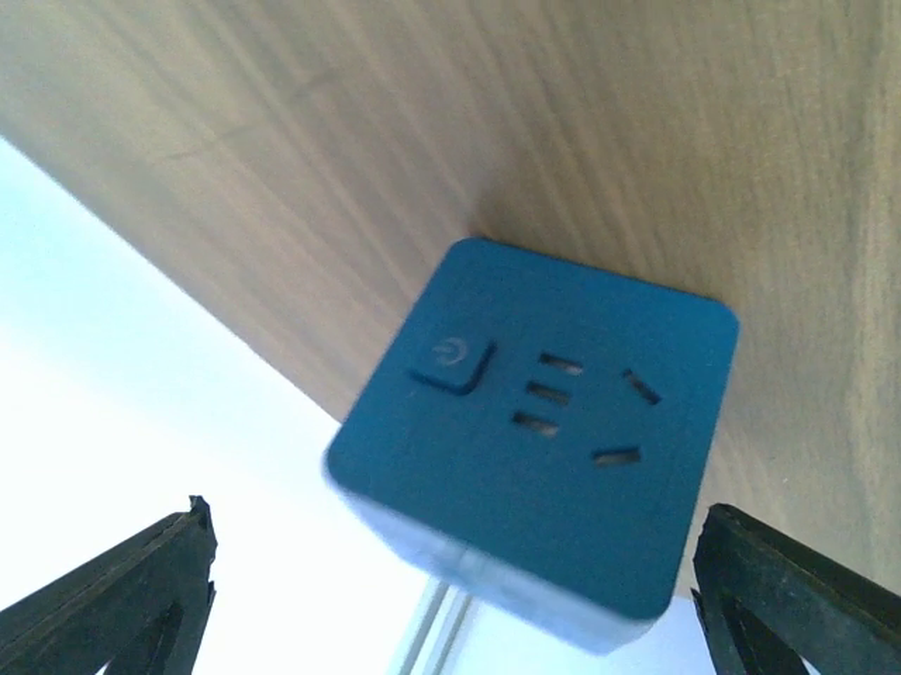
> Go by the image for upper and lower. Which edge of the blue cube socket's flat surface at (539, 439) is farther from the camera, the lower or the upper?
The upper edge.
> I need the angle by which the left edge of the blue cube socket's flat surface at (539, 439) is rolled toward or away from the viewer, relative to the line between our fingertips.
7 degrees away from the viewer.
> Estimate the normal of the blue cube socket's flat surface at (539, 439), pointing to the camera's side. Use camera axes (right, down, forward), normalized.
x=-0.13, y=-0.56, z=-0.82
